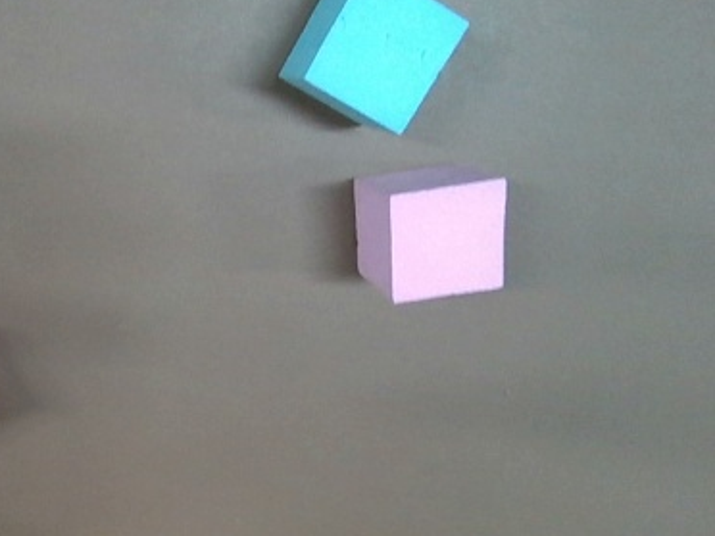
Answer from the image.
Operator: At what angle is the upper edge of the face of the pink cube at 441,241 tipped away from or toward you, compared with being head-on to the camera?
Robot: 13 degrees toward me
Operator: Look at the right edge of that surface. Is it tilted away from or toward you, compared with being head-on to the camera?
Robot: Away from me
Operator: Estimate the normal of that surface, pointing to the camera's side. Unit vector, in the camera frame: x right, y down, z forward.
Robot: x=0.26, y=0.24, z=-0.93
